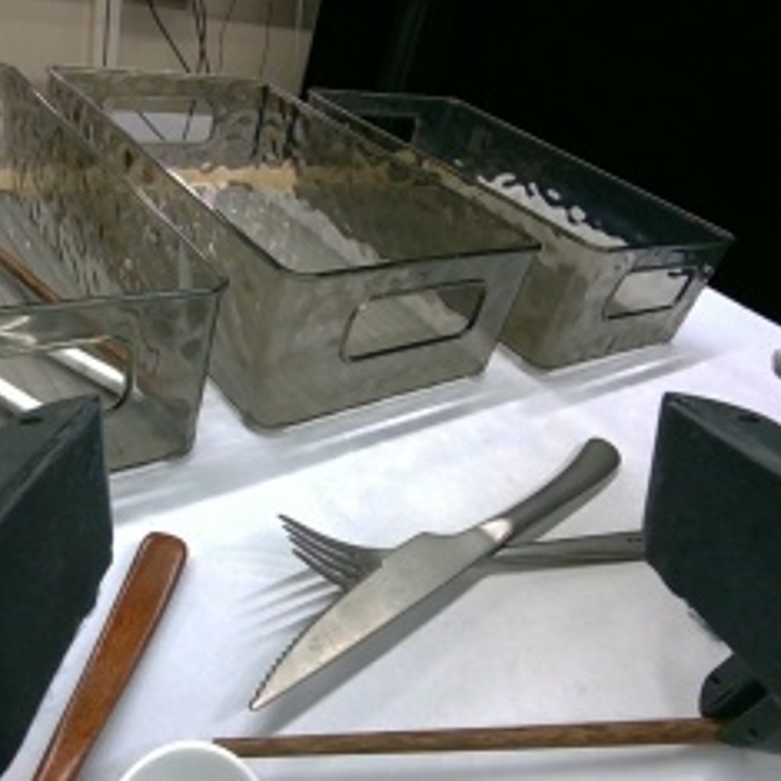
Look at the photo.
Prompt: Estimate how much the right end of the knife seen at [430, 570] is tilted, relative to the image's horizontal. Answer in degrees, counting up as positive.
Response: 32

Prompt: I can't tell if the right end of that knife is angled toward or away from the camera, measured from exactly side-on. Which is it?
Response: Away

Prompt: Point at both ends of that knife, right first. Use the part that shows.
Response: [618, 453] and [240, 686]

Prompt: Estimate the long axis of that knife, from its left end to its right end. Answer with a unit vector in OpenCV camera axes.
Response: [0.65, -0.22, 0.73]

